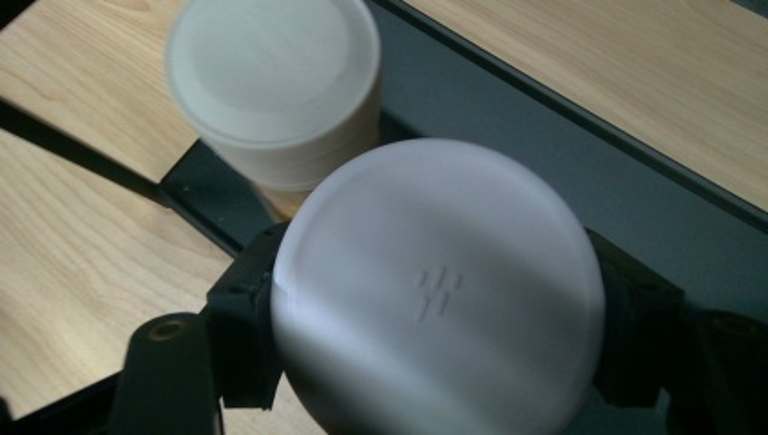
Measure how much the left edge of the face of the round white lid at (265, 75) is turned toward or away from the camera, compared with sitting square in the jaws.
0°
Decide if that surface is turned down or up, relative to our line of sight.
up
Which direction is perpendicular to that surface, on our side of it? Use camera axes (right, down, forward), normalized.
[0.01, -0.22, -0.98]
